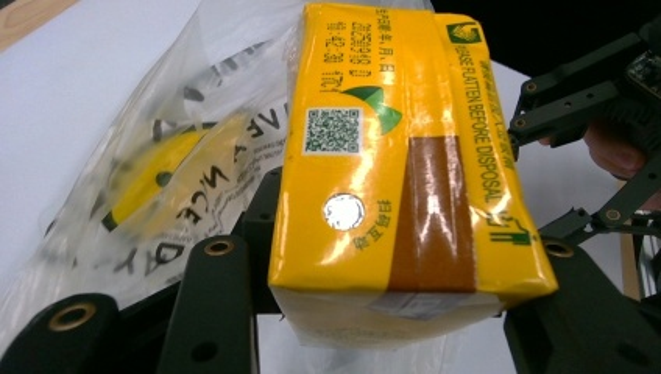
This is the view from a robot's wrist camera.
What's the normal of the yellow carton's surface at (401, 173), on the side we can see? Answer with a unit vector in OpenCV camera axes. (0.03, -0.44, -0.90)
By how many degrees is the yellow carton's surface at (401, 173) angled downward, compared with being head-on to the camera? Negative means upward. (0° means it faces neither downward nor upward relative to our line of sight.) -29
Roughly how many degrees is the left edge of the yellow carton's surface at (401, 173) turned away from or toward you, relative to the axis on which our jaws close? 1 deg toward
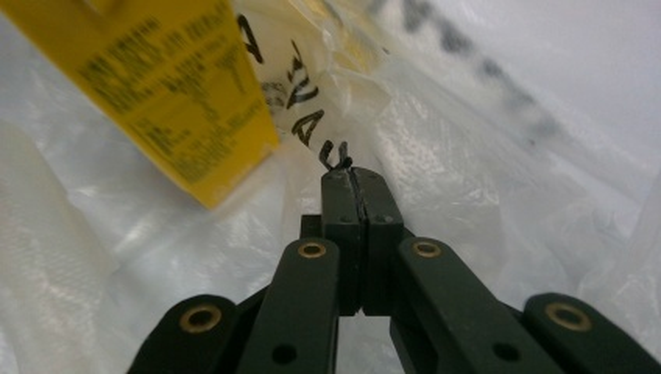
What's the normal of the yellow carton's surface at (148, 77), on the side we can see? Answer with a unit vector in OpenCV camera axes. (0.73, 0.59, -0.35)
